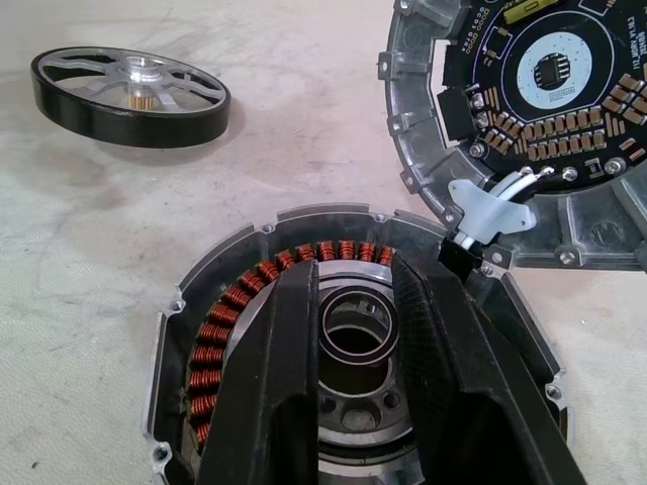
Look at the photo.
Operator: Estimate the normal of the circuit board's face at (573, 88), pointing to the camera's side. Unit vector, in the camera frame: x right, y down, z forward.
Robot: x=-0.73, y=0.27, z=-0.63
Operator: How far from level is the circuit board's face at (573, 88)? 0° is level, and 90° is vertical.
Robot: 76 degrees
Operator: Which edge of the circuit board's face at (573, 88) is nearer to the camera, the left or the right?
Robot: Right
